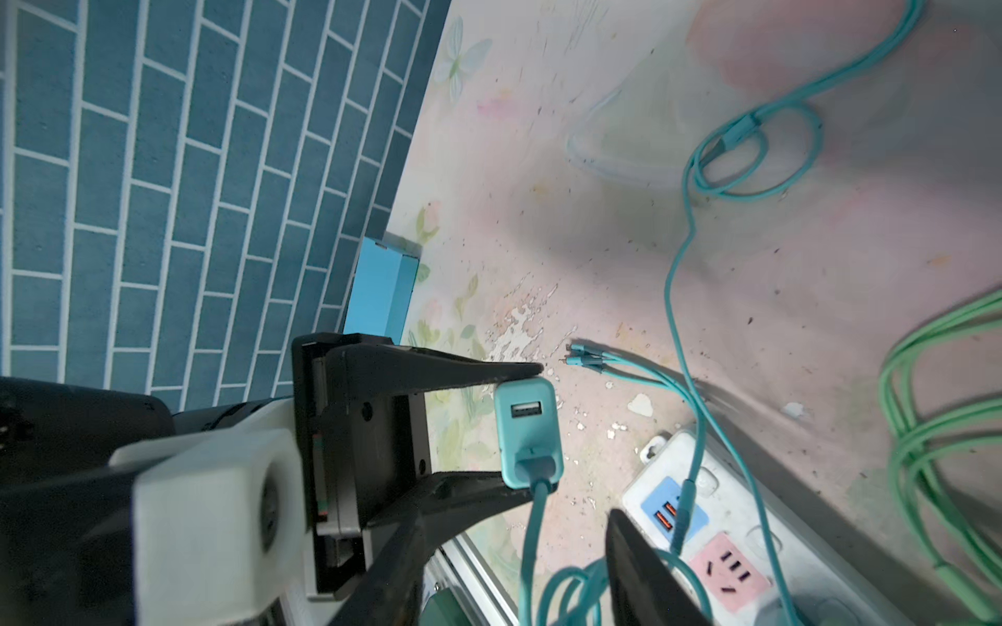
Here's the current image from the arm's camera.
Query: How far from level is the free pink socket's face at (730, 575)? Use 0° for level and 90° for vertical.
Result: 1°.
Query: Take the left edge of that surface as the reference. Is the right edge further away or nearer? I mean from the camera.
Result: Nearer.
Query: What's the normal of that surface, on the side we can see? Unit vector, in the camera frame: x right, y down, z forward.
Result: x=-0.67, y=-0.07, z=-0.74
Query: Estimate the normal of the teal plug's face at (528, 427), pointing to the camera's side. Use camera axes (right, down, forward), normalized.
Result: x=0.06, y=-0.10, z=-0.99
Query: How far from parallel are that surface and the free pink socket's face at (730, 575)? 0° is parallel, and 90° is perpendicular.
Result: 46°.
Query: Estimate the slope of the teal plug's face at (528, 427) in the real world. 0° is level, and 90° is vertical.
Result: 45°.
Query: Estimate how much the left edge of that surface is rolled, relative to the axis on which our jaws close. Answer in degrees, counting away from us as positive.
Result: -4
